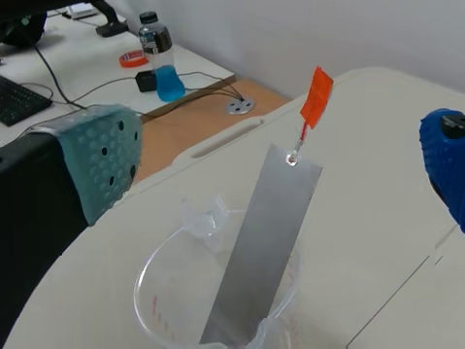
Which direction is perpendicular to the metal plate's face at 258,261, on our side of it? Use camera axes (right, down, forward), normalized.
x=-0.69, y=-0.13, z=-0.71
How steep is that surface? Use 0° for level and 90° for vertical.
46°
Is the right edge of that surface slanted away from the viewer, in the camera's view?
nope
